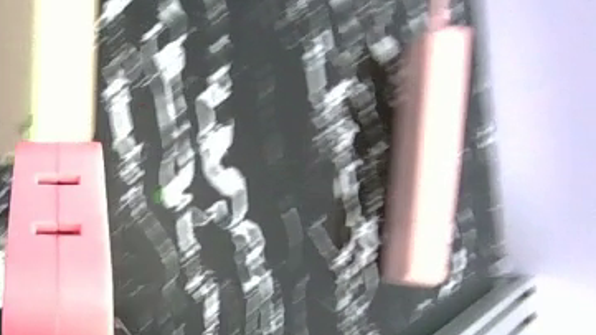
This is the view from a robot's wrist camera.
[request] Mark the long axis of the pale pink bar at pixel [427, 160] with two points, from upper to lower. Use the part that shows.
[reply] [447, 27] and [407, 285]
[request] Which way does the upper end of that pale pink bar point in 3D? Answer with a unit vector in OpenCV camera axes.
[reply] [0.13, -0.98, 0.16]
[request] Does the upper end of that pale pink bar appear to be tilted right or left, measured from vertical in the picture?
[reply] right
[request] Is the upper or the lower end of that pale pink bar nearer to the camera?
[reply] lower
